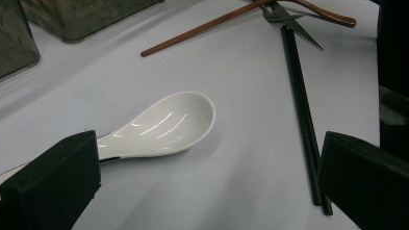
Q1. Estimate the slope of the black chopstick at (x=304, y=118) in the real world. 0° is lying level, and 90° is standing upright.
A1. 0°.

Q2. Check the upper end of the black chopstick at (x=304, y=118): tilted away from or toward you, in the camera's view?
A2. Away.

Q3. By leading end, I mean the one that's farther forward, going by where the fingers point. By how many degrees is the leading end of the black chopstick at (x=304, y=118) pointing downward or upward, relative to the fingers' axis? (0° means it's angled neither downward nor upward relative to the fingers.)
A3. 32° up.

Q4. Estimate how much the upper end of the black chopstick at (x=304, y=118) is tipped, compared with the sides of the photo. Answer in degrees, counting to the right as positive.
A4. -10

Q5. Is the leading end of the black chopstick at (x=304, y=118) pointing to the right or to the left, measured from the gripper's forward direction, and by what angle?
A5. 13° right.

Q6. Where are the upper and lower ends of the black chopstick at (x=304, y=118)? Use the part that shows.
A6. (x=287, y=25) and (x=321, y=214)

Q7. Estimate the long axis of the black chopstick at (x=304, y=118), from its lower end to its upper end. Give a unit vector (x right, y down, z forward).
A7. x=0.15, y=-0.72, z=0.68

